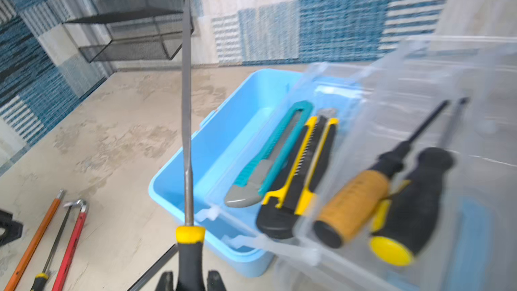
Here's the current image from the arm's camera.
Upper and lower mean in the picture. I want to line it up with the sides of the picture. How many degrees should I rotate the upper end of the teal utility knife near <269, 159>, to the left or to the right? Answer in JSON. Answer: {"turn": "left", "degrees": 34}
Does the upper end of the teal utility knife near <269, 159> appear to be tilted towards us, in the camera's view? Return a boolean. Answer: False
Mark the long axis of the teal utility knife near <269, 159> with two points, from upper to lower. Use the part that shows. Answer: <308, 101> and <234, 211>
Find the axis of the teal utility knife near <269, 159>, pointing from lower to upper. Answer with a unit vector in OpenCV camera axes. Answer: (0.47, -0.63, 0.62)
